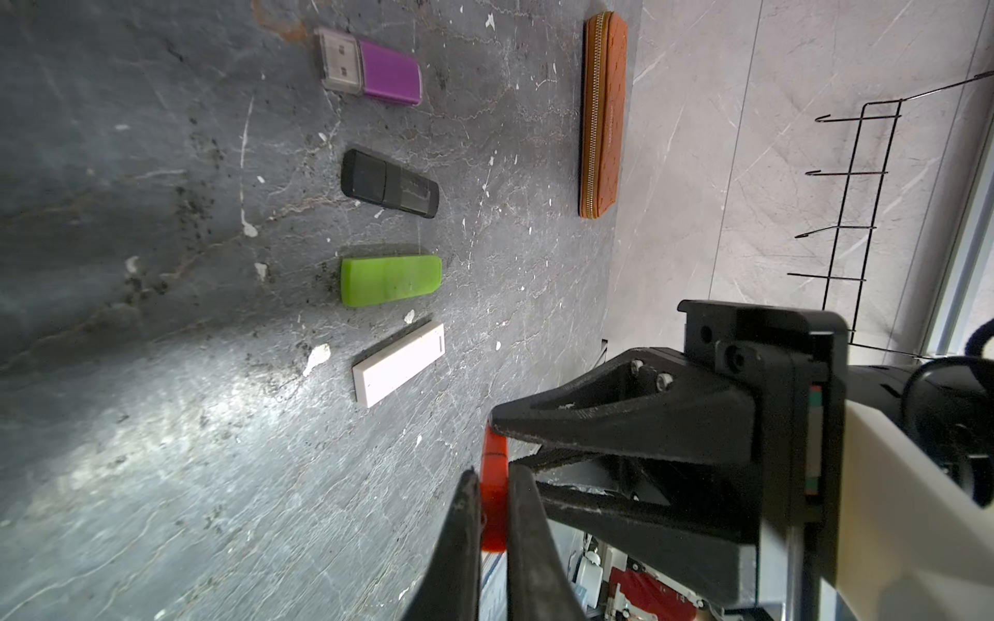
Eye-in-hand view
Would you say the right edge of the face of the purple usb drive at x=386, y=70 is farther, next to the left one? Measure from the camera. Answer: yes
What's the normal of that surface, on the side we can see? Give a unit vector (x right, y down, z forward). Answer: (0.87, 0.20, -0.44)
